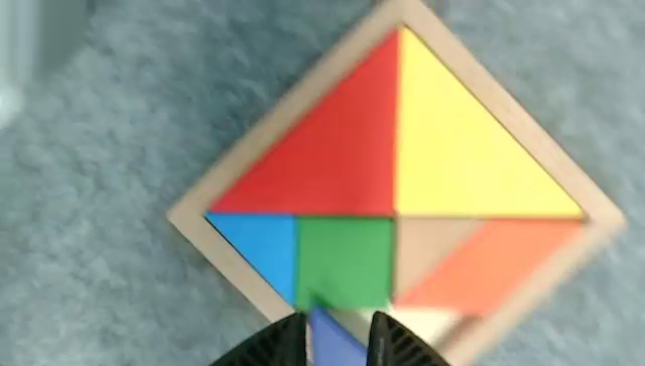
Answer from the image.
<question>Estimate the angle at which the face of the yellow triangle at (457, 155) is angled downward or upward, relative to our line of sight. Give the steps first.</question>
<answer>Normal (right, down, forward): [0.00, -0.08, -1.00]
Result: Upward by 8 degrees.</answer>
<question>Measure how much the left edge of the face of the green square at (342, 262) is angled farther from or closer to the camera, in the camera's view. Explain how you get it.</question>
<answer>Normal (right, down, forward): [-0.05, -0.06, -1.00]
Result: 0 degrees.</answer>
